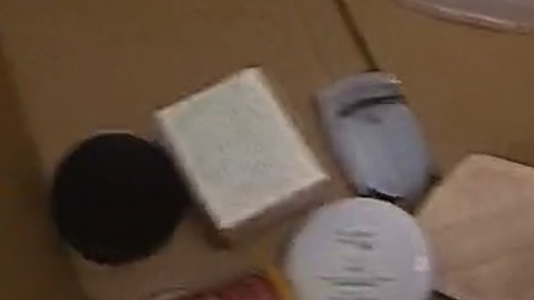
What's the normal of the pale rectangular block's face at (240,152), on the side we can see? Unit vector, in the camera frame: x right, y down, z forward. [0.00, -0.28, -0.96]
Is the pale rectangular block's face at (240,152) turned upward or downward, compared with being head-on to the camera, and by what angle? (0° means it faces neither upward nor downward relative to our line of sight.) 16 degrees up.
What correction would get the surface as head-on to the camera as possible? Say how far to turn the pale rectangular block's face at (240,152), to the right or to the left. Turn it 1 degree right.
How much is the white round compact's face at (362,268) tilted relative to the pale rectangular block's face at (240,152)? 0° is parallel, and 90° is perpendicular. 9 degrees.
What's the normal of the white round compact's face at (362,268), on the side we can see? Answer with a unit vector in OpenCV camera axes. [-0.14, -0.21, -0.97]
